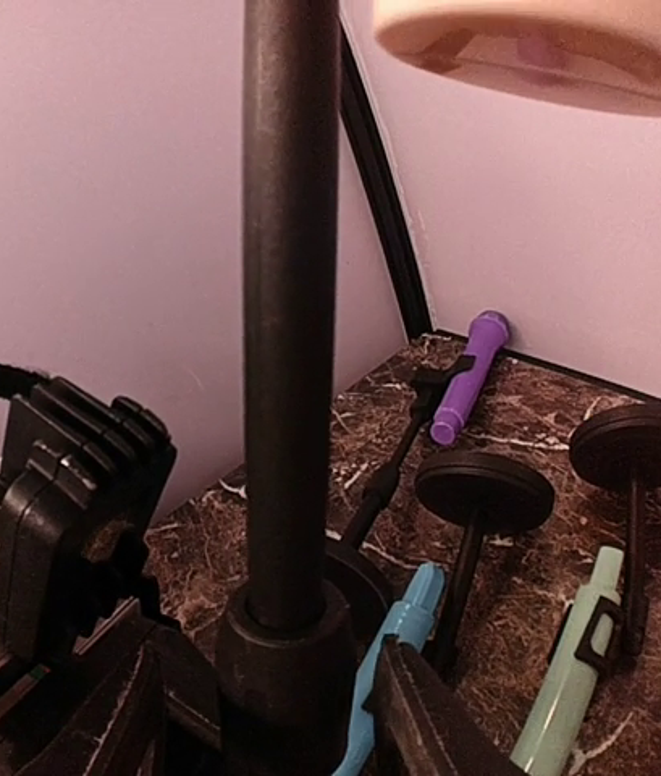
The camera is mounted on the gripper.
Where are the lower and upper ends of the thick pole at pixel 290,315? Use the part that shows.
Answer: 285,631 and 290,0
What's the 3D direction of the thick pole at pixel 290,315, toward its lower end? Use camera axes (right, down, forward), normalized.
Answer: x=-0.03, y=0.95, z=0.32
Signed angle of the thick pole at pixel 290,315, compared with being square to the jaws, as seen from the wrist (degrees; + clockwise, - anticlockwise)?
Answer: 0
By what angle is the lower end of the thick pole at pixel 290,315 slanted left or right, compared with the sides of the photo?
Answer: 0°
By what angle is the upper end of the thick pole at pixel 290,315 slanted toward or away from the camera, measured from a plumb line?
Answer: away by 10°
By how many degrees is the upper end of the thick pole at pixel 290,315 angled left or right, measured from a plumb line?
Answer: right by 21°
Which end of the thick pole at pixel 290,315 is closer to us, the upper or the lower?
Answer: upper
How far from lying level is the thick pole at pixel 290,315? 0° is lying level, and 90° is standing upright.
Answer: 67°
